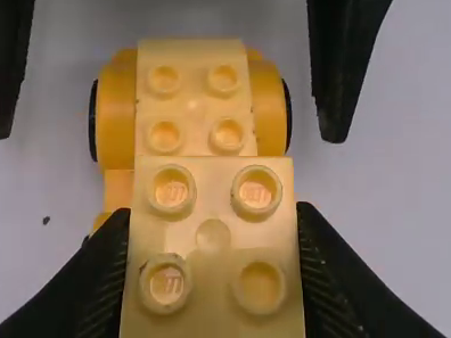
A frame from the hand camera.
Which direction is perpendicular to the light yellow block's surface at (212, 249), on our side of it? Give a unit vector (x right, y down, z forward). x=-0.04, y=-0.34, z=-0.94
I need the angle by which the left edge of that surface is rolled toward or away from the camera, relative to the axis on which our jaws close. away by 3°
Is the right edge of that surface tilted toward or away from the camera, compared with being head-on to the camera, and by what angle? toward by 4°
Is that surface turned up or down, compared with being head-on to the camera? up
